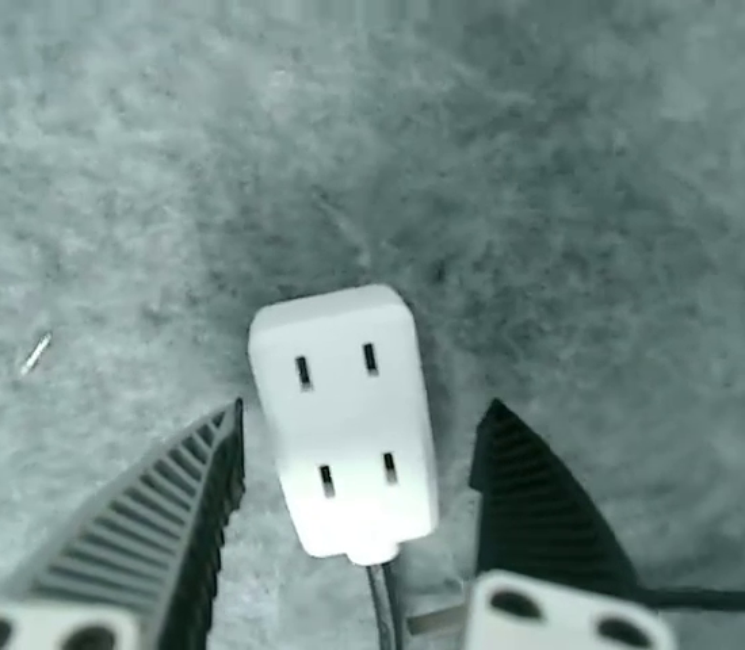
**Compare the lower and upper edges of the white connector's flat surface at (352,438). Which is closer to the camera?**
Upper.

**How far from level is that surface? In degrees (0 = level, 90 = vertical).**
3°.

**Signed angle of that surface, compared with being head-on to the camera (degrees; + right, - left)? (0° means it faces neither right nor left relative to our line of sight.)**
6

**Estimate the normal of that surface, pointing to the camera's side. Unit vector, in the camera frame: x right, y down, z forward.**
(0.12, 0.31, -0.94)

